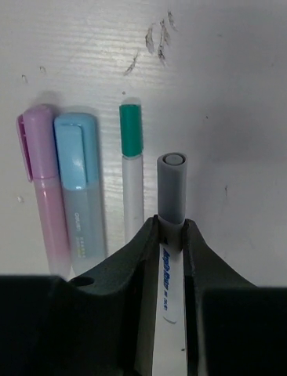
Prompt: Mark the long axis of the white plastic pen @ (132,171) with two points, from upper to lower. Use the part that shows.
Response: (130,98) and (134,242)

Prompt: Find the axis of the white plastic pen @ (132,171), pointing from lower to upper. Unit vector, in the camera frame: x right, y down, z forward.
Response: [-0.01, -0.87, -0.49]

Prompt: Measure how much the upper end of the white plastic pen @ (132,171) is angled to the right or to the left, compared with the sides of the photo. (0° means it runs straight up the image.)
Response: 2 degrees left.

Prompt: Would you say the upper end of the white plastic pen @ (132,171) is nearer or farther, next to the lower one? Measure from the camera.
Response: Nearer.

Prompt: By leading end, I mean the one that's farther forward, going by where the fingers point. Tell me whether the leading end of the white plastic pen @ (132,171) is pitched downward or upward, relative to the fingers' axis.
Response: Up.

